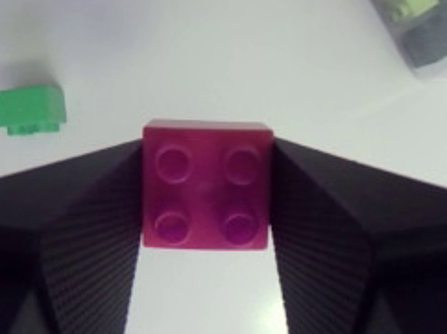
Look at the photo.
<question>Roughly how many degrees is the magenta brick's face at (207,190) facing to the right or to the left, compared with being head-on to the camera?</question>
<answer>1° to the right</answer>
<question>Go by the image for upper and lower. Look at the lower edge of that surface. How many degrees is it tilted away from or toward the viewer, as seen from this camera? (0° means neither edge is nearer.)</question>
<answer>17° away from the viewer</answer>
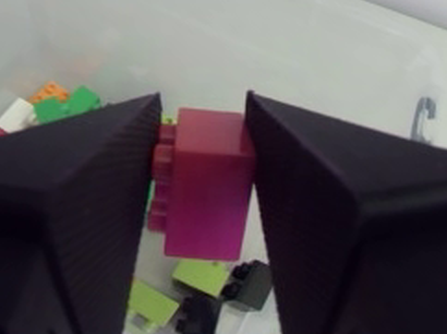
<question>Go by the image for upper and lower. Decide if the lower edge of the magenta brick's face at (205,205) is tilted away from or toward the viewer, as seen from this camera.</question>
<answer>Away from the viewer</answer>
